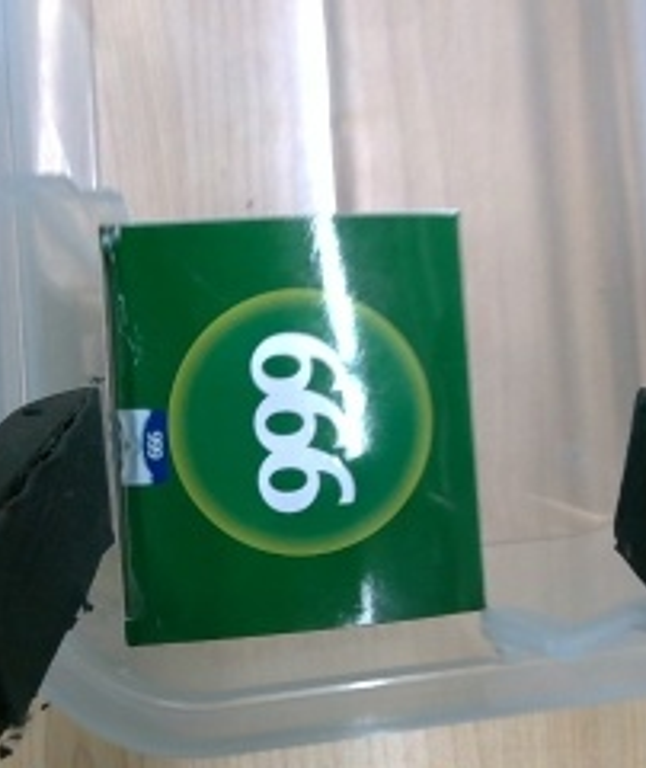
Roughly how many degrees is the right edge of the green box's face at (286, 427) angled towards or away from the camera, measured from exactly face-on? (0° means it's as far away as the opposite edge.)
4 deg away
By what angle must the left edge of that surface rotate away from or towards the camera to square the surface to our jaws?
Turn it 5 deg away from the camera
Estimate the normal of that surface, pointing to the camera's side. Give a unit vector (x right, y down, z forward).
(0.13, -0.03, -0.99)
